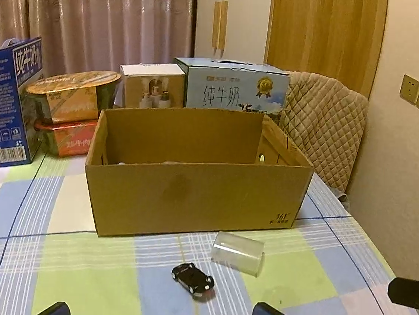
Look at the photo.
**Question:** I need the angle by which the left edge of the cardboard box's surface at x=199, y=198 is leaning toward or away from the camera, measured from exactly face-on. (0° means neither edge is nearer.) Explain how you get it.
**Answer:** Normal (right, down, forward): x=0.21, y=0.51, z=-0.83
Result: Toward by 13°.

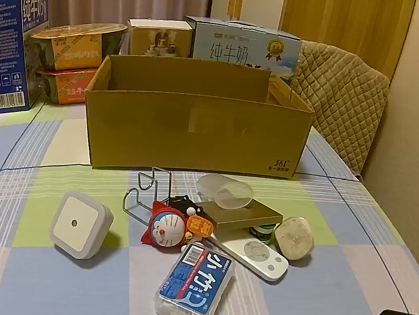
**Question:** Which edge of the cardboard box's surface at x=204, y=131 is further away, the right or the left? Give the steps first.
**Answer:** Normal (right, down, forward): x=0.14, y=0.56, z=-0.82
Result: Right.

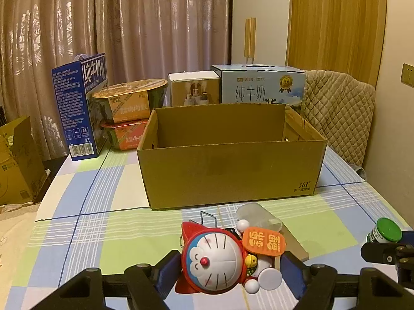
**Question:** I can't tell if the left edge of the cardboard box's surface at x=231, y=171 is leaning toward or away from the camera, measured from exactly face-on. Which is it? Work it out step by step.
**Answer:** Normal (right, down, forward): x=0.09, y=0.51, z=-0.86
Result: Toward.

